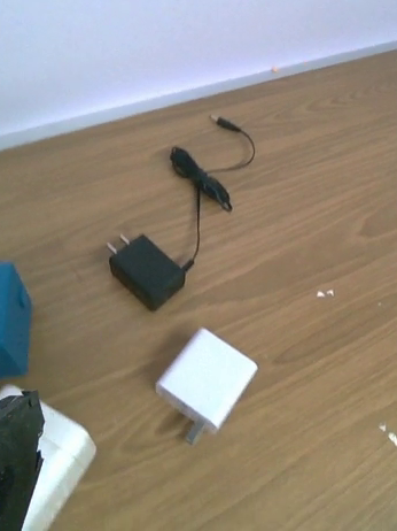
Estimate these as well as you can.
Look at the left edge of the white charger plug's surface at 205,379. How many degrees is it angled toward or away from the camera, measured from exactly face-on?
toward by 6°
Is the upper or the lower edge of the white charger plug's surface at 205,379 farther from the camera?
upper
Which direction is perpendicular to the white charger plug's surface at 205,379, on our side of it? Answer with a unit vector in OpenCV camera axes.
x=0.09, y=-0.52, z=-0.85
